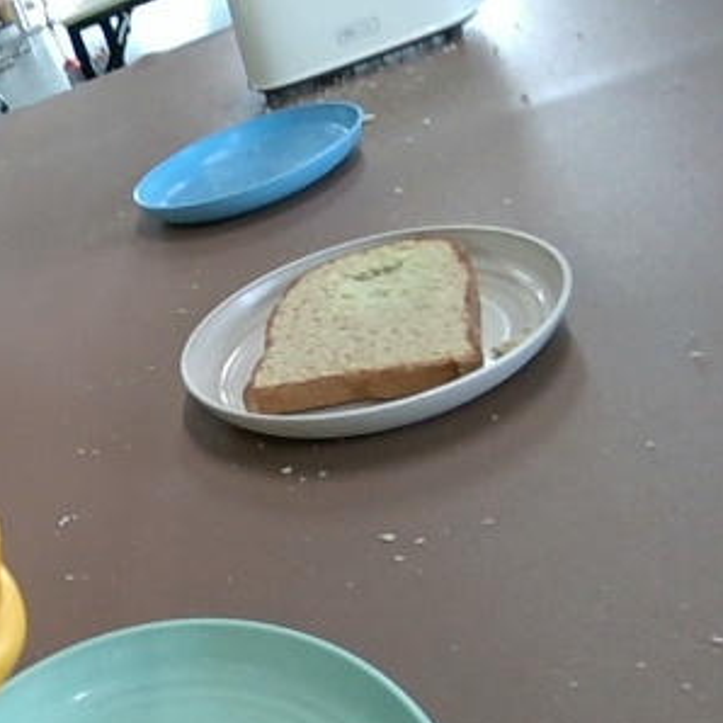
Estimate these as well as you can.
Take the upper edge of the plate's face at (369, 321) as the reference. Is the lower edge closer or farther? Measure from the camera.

closer

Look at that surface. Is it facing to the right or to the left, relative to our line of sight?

left

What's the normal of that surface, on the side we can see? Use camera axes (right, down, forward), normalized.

[-0.23, -0.83, -0.51]

